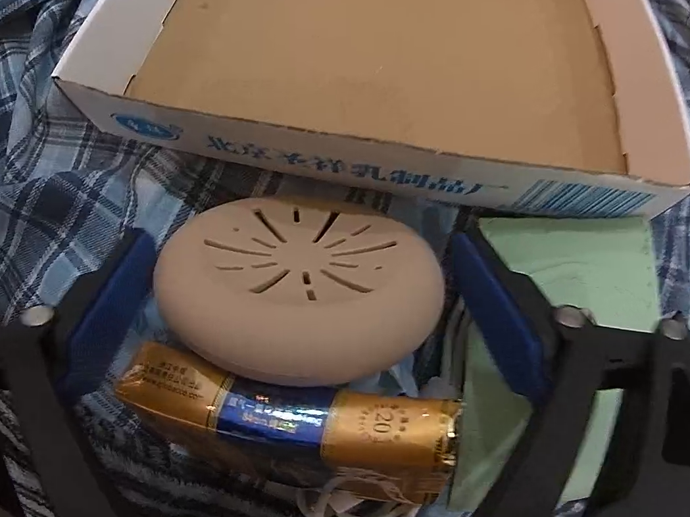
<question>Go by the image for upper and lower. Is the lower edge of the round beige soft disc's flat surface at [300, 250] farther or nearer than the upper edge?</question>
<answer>nearer</answer>
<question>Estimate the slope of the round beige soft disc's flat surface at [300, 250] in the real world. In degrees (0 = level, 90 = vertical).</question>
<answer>43°</answer>
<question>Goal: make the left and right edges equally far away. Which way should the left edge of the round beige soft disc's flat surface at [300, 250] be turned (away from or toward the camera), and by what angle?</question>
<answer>turn it away from the camera by 4°</answer>
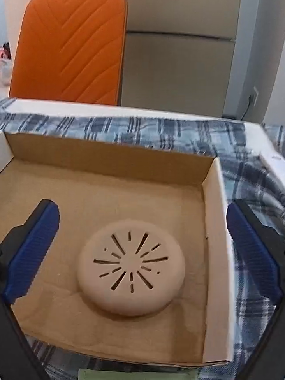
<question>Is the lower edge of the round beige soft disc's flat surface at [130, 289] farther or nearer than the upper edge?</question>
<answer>nearer</answer>
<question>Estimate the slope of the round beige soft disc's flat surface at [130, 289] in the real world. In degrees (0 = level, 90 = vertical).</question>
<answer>1°</answer>
